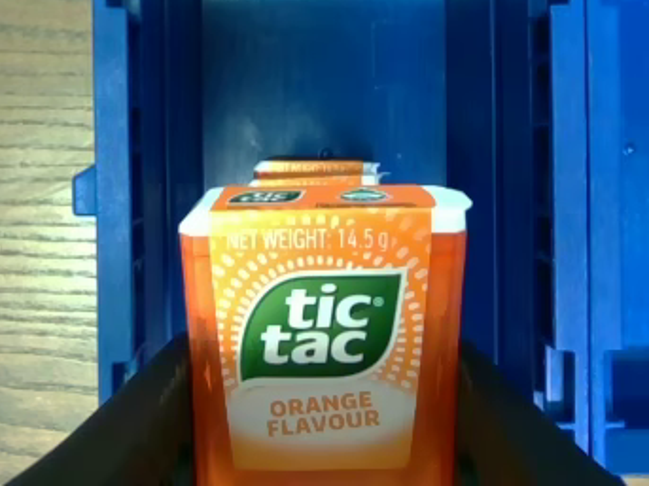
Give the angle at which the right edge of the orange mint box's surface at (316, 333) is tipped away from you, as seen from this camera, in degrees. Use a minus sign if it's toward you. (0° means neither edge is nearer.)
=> 1
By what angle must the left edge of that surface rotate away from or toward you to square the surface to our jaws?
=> Turn it away from me by 4°.
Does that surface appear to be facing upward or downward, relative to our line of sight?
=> Down.
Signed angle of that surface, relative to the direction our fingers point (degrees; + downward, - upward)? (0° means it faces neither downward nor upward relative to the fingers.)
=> -20
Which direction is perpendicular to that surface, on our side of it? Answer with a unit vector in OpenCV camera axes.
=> x=0.03, y=0.27, z=-0.96
